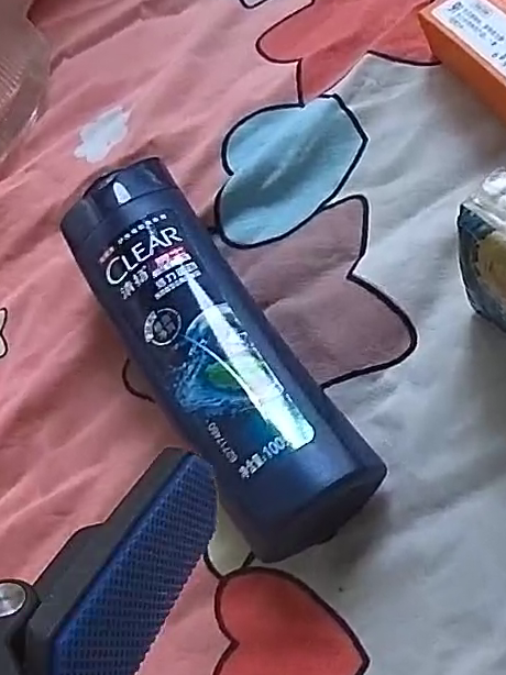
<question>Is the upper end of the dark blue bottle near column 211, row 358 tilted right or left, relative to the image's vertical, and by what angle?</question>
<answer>32 degrees left.</answer>
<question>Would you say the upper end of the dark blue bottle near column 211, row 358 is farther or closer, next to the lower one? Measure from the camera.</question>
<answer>Farther.</answer>
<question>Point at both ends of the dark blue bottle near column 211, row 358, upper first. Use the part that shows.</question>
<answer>column 105, row 173 and column 333, row 533</answer>
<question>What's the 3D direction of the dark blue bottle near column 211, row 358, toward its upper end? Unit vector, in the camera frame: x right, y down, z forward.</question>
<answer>x=-0.50, y=-0.71, z=0.50</answer>
